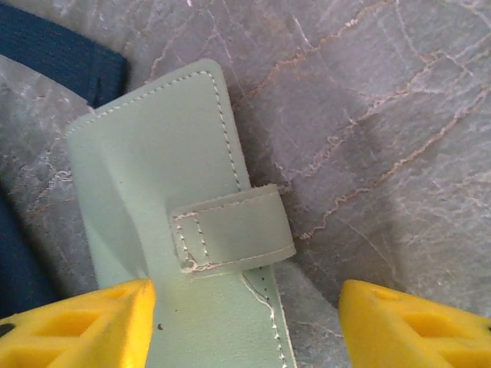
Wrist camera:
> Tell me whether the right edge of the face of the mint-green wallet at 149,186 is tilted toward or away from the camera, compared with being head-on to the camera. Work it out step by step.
Normal (right, down, forward): (-0.35, 0.08, -0.93)
Result: Toward.
